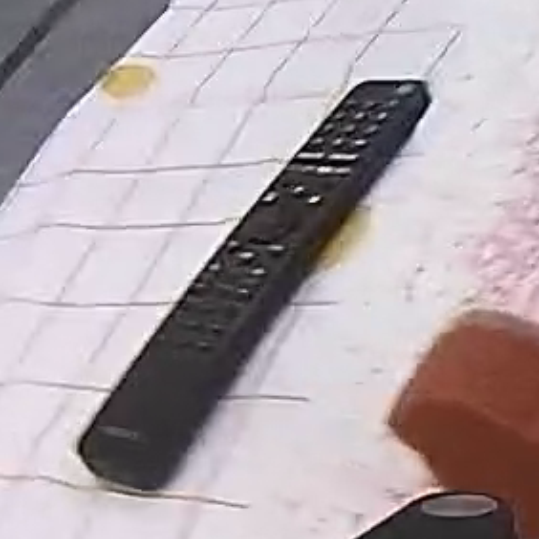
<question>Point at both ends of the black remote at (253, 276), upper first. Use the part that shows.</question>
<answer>(414, 72) and (108, 489)</answer>
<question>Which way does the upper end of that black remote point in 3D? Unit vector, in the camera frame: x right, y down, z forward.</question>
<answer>(0.55, -0.67, 0.51)</answer>
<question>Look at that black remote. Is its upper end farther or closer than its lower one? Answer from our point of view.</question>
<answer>Farther.</answer>
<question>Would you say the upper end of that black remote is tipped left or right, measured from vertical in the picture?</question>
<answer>Right.</answer>
